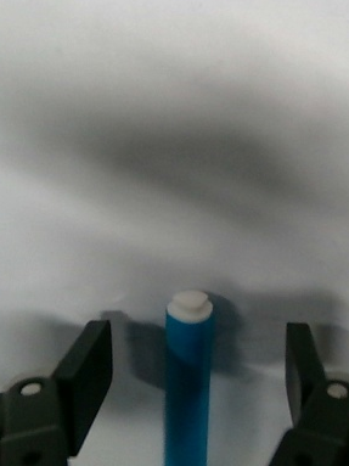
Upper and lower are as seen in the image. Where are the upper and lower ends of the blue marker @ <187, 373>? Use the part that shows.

<189, 291> and <186, 465>

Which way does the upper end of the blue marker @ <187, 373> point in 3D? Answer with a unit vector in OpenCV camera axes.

(0.00, -0.94, -0.33)

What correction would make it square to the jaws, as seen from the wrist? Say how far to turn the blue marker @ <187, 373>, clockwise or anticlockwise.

turn it 3° anticlockwise

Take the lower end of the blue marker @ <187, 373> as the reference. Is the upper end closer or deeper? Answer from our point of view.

closer

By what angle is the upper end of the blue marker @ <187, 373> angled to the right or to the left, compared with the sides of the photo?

1° right

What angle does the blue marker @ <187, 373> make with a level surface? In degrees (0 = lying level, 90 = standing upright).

0°

